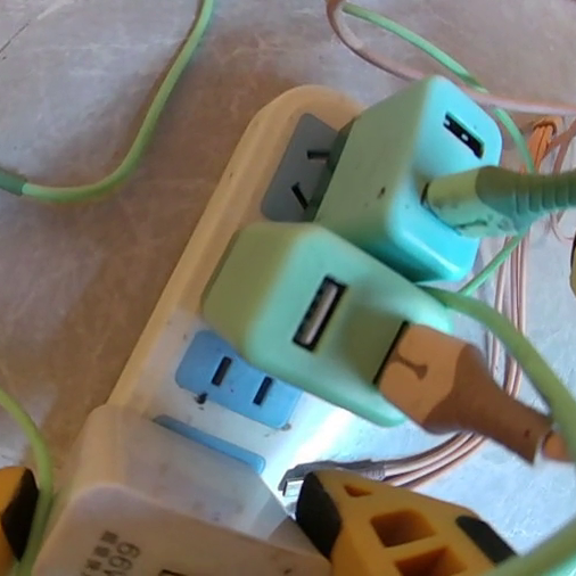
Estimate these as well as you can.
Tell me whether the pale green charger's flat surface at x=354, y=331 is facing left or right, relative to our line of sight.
right
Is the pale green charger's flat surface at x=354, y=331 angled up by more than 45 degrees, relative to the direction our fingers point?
no
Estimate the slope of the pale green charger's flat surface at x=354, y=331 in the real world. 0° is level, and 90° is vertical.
14 degrees
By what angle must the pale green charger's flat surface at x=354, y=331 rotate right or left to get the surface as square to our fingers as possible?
turn it right by 8 degrees
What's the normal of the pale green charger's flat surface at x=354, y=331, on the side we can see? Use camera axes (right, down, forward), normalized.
(0.15, 0.01, -0.99)
